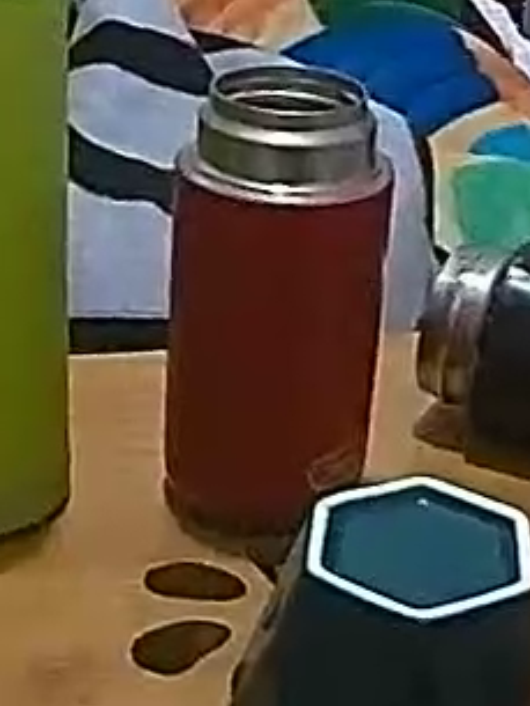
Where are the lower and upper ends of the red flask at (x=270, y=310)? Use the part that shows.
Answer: (x=239, y=558) and (x=299, y=60)
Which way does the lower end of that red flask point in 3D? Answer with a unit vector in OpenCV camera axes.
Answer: (-0.11, 0.90, 0.42)
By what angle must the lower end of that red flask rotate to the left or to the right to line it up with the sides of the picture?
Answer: turn it to the right by 7°
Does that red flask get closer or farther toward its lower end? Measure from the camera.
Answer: farther
